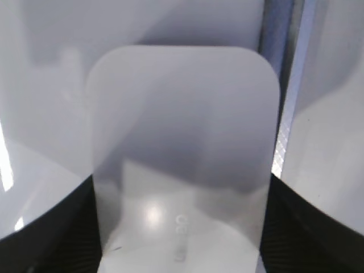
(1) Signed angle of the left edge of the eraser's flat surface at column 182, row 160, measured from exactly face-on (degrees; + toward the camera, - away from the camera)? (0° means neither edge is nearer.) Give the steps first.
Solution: Normal (right, down, forward): x=0.01, y=0.29, z=-0.96
Result: 1
